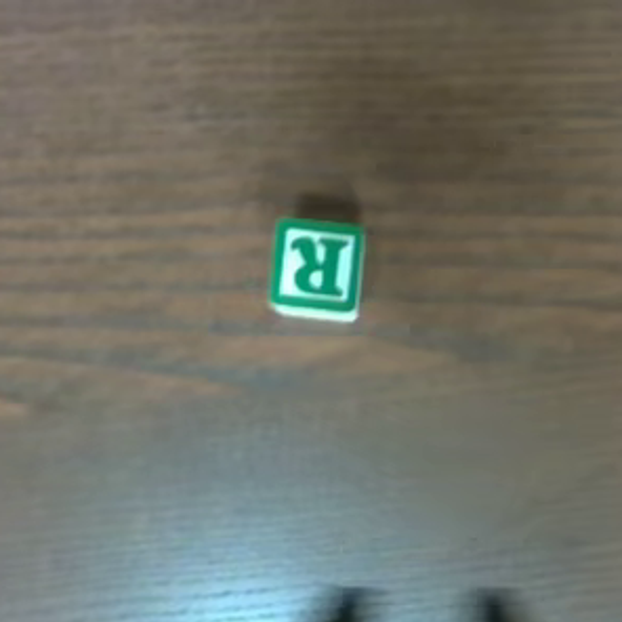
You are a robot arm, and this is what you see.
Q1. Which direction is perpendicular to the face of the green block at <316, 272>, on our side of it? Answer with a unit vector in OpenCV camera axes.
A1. x=-0.06, y=-0.10, z=-0.99

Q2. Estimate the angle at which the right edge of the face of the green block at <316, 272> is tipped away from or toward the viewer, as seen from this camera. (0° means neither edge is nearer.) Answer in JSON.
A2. {"direction": "toward", "degrees": 3}

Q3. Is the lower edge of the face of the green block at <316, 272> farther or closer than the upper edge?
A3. closer

